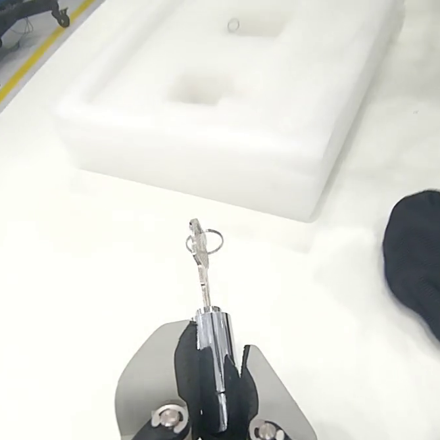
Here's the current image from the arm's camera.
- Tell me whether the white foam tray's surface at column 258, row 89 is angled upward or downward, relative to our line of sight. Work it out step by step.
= Normal (right, down, forward): x=-0.15, y=-0.69, z=-0.71
Result: up
